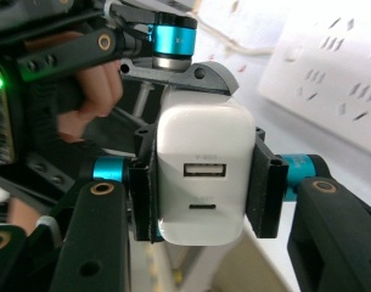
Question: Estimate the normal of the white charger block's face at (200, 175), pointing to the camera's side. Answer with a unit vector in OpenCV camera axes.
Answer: [0.06, 0.30, -0.95]

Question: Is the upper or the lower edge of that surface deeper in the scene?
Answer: Lower.

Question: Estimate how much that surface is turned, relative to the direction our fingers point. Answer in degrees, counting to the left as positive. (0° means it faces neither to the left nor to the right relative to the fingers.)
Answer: 0

